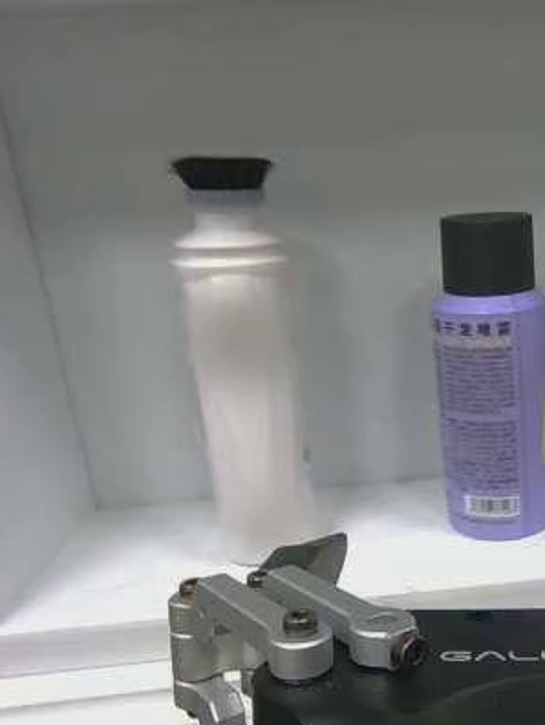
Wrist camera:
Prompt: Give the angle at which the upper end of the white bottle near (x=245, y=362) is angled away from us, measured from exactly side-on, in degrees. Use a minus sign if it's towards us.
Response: -14

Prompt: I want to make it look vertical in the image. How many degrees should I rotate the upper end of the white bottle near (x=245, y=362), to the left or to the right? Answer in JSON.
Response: {"turn": "right", "degrees": 8}

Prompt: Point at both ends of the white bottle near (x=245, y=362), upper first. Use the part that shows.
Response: (x=216, y=157) and (x=274, y=560)

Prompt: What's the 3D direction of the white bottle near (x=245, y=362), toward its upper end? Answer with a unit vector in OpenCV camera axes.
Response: [-0.12, -0.96, -0.24]

